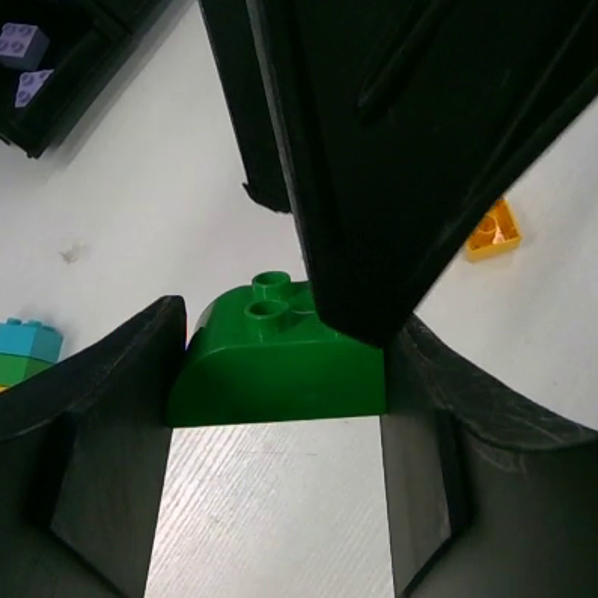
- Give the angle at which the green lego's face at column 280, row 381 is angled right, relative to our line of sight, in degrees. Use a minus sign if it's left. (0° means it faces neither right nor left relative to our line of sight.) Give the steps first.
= Normal (right, down, forward): [-0.02, 0.36, -0.93]
Result: -3
